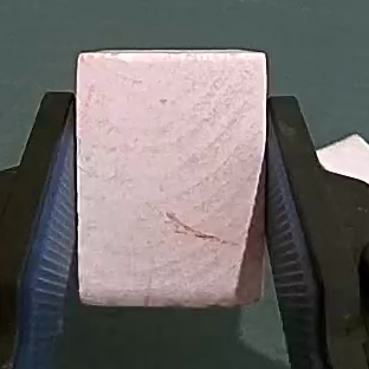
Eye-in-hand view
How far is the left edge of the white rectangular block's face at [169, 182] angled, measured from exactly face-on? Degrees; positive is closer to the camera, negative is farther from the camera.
-1
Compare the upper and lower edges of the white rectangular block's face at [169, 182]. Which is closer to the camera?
Upper.
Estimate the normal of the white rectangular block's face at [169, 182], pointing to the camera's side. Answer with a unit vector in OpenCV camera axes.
x=0.01, y=0.23, z=-0.97
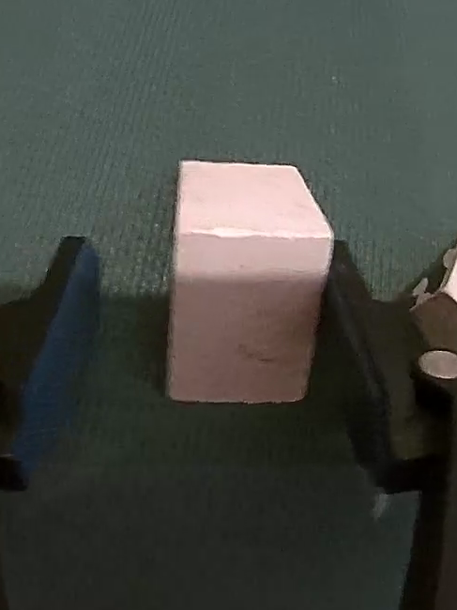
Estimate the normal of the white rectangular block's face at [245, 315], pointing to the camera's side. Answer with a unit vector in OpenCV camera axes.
x=0.06, y=0.51, z=-0.86
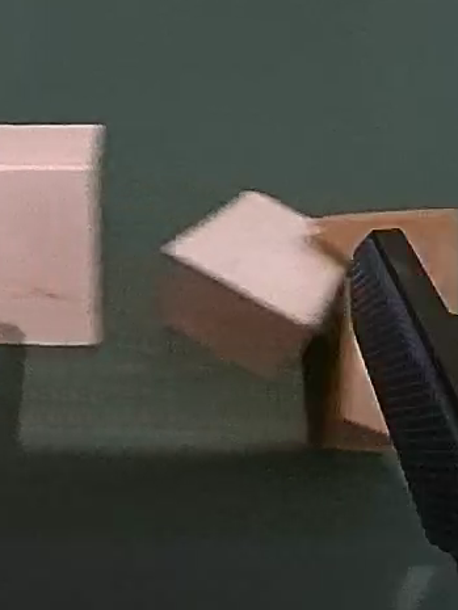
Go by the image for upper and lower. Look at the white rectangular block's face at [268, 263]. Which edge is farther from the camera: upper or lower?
Upper.
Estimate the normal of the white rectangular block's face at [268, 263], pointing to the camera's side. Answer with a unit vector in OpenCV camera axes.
x=0.37, y=-0.72, z=-0.59
